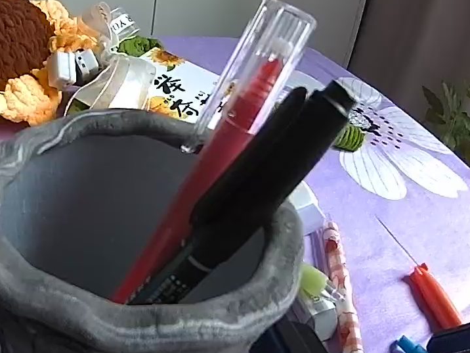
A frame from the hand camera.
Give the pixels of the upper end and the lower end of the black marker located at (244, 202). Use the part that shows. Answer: (339, 83) and (140, 314)
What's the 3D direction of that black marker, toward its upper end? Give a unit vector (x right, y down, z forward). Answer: [0.61, -0.74, -0.28]
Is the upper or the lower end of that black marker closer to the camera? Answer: the upper end
